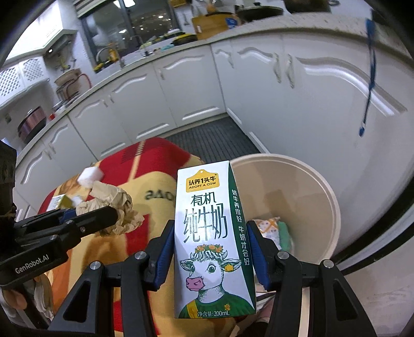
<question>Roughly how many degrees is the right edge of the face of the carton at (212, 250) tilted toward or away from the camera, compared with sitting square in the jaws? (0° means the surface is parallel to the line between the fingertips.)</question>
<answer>12° toward the camera</answer>
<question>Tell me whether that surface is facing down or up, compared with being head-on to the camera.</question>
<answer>Up</answer>
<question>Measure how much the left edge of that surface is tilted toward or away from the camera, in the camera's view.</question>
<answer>11° away from the camera</answer>
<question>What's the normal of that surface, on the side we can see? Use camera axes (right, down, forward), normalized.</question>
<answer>x=-0.21, y=-0.68, z=-0.71</answer>
